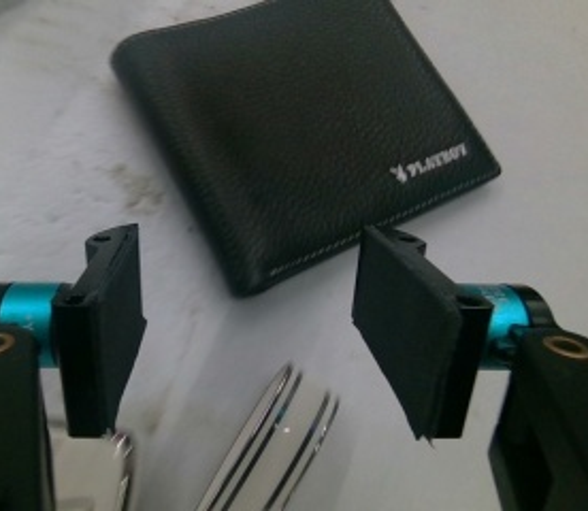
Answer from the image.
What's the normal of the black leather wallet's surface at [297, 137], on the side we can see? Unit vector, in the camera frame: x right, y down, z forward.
x=0.26, y=-0.32, z=-0.91
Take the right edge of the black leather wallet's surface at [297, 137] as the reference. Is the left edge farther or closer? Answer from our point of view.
closer
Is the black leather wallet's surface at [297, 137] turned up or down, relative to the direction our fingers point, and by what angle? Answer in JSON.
{"direction": "up", "degrees": 36}
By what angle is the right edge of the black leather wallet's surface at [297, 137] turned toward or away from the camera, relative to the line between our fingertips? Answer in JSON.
{"direction": "away", "degrees": 5}
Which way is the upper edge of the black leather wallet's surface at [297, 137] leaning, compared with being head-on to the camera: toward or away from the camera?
away
